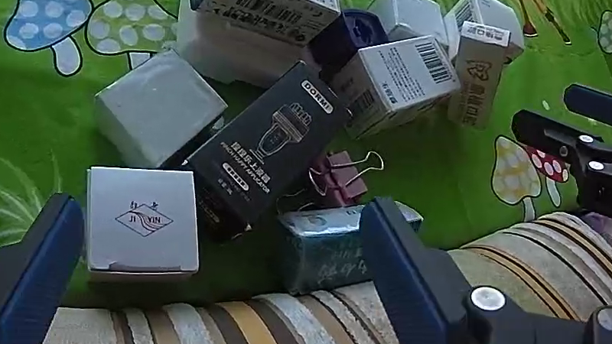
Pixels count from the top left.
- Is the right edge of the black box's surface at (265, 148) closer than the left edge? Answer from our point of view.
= No
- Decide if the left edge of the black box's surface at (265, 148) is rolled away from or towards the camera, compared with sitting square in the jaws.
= Towards
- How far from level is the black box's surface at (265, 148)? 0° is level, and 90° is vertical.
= 4 deg
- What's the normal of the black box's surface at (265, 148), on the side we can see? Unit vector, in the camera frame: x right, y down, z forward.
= [0.49, -0.29, -0.82]
